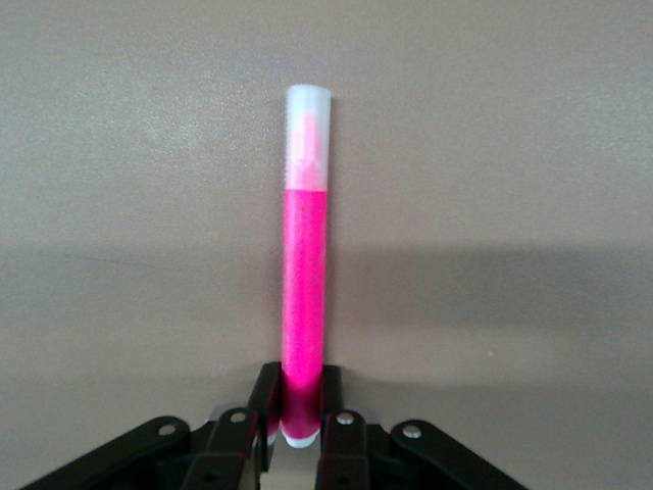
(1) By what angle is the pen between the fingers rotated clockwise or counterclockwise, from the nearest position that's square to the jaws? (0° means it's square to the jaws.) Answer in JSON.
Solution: {"direction": "CW", "degrees": 2}
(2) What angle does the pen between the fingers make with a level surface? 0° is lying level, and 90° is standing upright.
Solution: 1 degree
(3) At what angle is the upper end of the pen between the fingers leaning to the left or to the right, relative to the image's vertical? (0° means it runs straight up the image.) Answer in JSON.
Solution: {"direction": "right", "degrees": 1}
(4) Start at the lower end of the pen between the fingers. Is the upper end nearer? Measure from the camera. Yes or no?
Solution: yes
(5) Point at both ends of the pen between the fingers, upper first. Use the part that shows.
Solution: column 307, row 85 and column 302, row 447
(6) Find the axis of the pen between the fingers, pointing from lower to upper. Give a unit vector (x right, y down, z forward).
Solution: [0.02, -1.00, -0.08]
